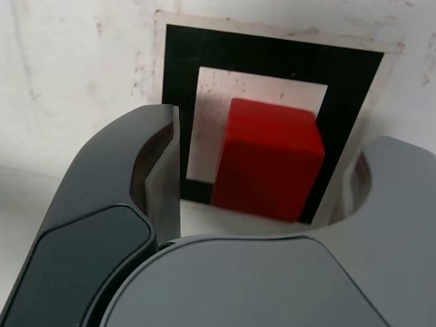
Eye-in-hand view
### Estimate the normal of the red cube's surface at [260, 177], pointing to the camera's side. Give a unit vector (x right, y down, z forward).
x=-0.10, y=0.53, z=-0.84

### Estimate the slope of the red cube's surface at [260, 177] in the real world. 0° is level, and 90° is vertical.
2 deg

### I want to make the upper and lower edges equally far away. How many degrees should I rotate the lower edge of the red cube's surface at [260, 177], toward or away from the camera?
Turn it 34 deg toward the camera

